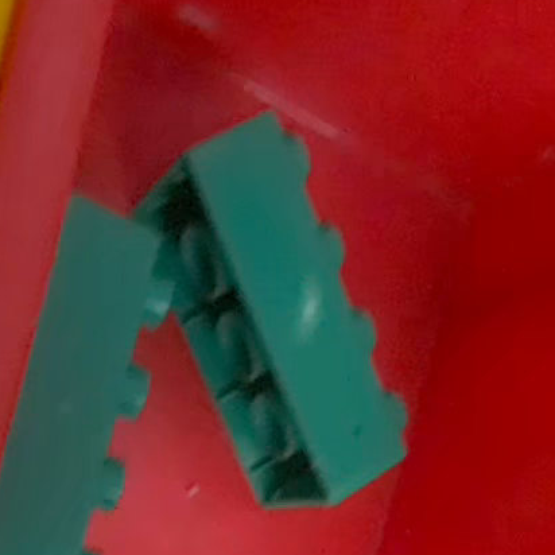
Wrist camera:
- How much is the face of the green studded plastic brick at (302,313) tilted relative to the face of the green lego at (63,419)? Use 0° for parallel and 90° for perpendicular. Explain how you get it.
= Normal (right, down, forward): x=0.41, y=-0.24, z=-0.88
Other normal: x=0.51, y=-0.18, z=-0.84
Result: 7°
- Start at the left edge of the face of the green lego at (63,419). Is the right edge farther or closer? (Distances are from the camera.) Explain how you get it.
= Normal (right, down, forward): x=0.51, y=-0.18, z=-0.84
Result: Farther
